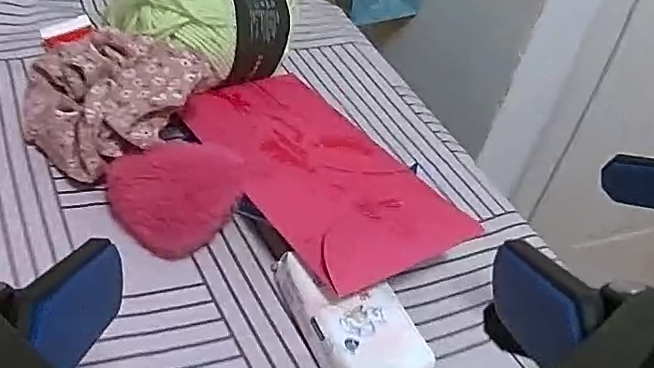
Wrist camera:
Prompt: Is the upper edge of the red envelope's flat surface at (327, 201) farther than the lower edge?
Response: yes

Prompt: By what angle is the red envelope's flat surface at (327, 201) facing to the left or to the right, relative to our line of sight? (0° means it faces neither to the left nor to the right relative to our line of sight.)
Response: right by 9°

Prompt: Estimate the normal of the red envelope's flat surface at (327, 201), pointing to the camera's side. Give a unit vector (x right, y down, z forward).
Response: (0.09, -0.79, -0.61)

